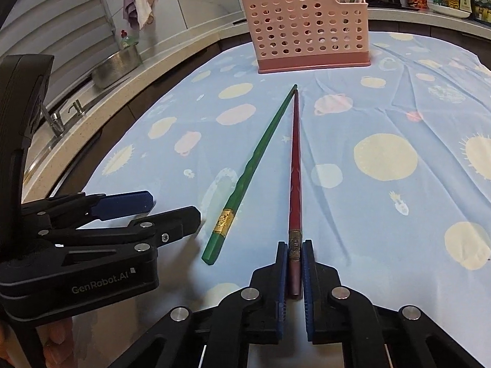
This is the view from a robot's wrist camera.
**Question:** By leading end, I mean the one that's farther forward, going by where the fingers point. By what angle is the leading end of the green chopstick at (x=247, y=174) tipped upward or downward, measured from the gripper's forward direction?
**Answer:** 36 degrees up

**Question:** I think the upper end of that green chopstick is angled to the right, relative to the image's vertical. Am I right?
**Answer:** yes

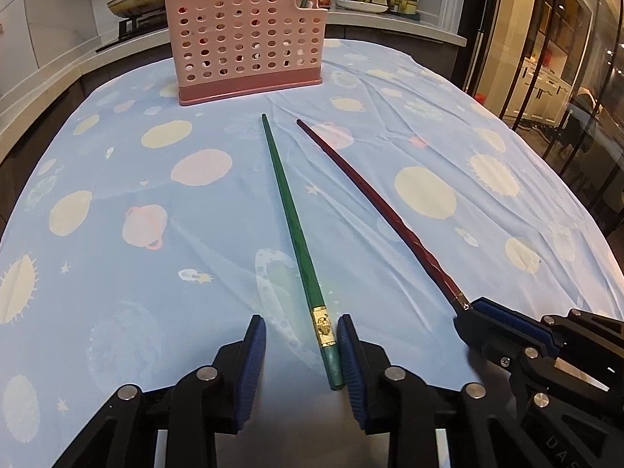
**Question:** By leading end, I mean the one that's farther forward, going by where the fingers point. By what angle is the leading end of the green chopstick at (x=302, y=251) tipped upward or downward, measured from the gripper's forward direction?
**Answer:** 39 degrees up

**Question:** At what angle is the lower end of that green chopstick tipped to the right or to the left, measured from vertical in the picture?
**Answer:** 16 degrees right

